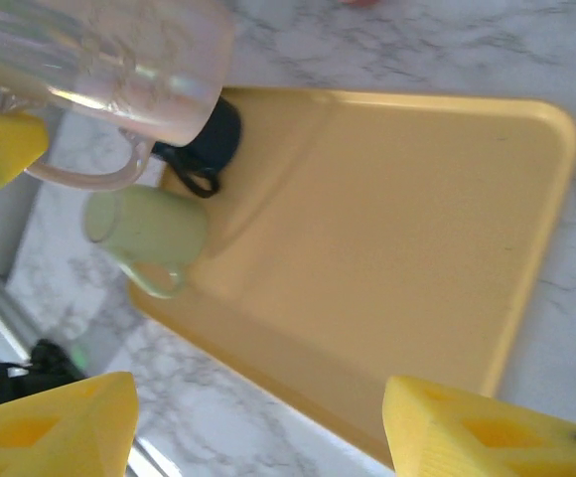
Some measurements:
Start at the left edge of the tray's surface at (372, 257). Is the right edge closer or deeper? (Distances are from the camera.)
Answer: closer
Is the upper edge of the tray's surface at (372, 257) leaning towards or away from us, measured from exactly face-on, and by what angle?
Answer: 8 degrees away
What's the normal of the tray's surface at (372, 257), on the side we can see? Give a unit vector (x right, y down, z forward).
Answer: x=-0.51, y=-0.17, z=-0.84
